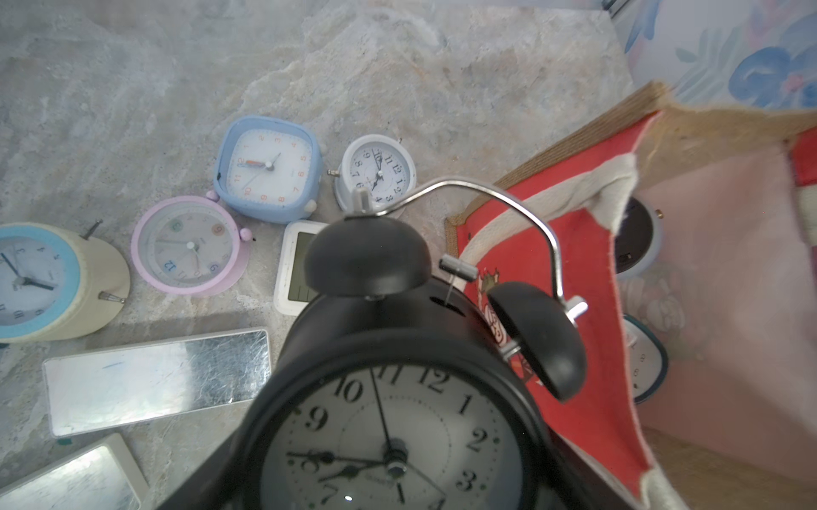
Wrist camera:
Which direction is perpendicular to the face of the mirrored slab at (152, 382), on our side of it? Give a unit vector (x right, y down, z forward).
[0.30, -0.04, -0.95]
